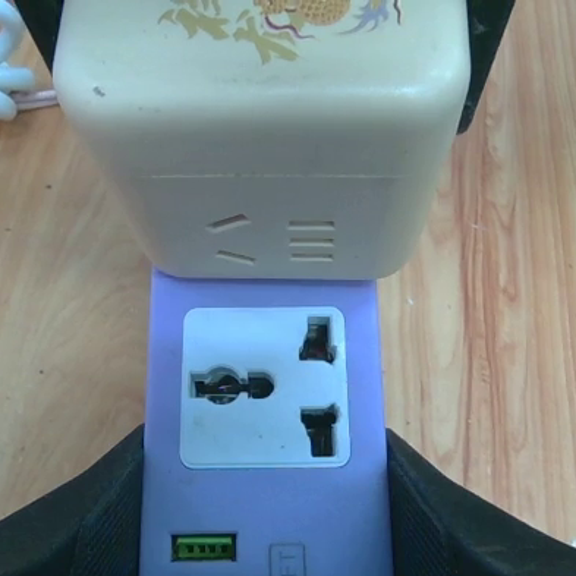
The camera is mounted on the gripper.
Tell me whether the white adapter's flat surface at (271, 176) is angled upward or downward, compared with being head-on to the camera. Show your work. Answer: Normal (right, down, forward): x=-0.03, y=0.90, z=-0.44
Result: Downward
